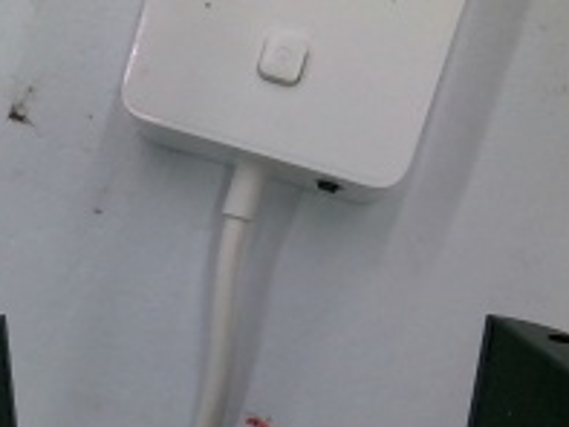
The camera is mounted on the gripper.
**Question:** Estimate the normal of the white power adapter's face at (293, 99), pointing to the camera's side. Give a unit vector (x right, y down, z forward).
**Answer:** (0.06, -0.12, -0.99)

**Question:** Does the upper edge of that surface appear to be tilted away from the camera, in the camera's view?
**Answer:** Yes

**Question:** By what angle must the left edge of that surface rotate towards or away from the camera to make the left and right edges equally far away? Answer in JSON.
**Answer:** {"turn": "away", "degrees": 4}

